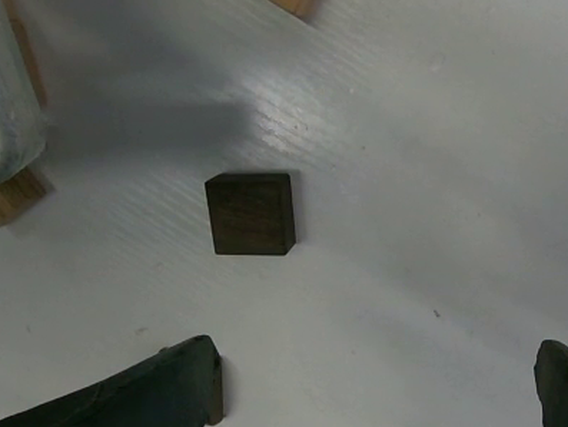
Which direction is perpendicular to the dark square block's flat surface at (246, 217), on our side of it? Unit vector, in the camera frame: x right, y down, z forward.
(-0.29, 0.26, -0.92)
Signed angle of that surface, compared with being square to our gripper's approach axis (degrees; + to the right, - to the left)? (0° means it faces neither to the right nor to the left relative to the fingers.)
-7
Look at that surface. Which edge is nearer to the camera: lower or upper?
The upper edge.
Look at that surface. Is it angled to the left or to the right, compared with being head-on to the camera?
To the left.
